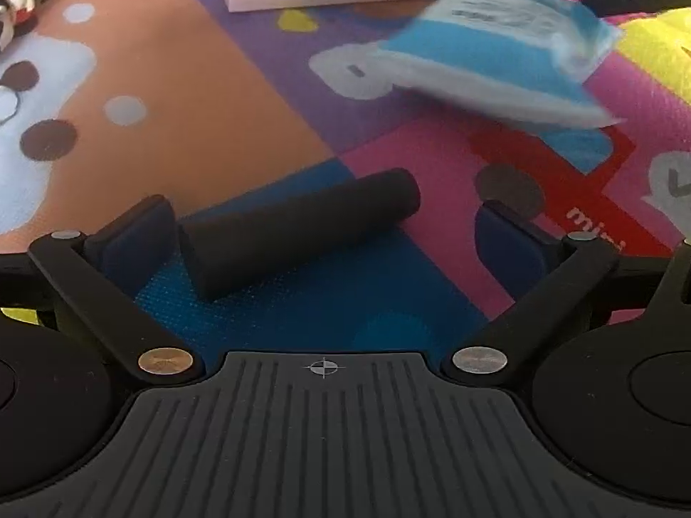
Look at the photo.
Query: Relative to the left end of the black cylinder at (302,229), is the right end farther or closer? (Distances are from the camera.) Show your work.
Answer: Ends: right (417,185); left (186,268)
Axis, left to right (right, down, forward): x=0.80, y=-0.35, z=0.48
Result: farther
